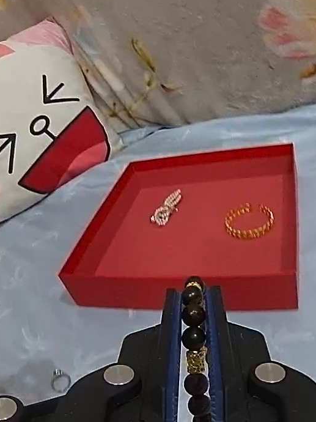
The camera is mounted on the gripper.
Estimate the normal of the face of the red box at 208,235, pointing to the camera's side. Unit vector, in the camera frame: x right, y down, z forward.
[-0.29, -0.79, -0.54]
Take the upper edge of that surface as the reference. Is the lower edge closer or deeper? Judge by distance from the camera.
closer
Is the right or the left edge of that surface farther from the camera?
left
